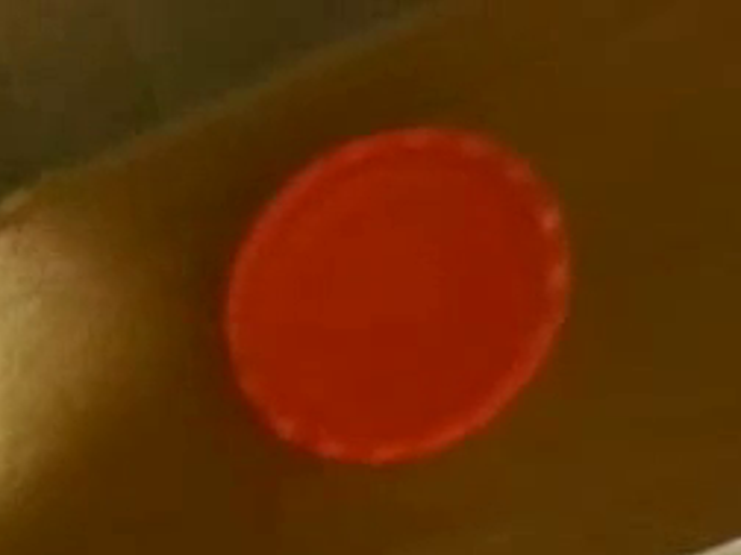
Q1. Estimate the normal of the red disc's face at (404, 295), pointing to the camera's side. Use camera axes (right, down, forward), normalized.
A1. [0.21, 0.04, -0.98]

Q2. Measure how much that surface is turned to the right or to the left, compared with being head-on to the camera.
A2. right by 13 degrees

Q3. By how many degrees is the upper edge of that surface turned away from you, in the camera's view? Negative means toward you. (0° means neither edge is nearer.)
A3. -3

